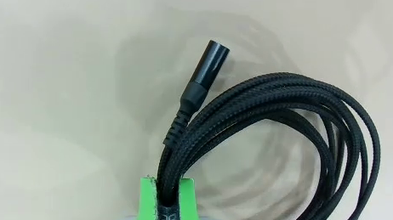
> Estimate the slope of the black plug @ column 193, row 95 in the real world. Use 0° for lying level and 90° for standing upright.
3 degrees
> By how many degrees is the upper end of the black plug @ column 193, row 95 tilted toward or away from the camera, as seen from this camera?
Toward the camera by 3 degrees
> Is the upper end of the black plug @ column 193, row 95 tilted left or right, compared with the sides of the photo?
Right
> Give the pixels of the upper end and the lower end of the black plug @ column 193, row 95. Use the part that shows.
column 219, row 44 and column 167, row 146
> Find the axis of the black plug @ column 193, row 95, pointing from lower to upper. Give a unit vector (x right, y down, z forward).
x=0.46, y=-0.88, z=-0.10
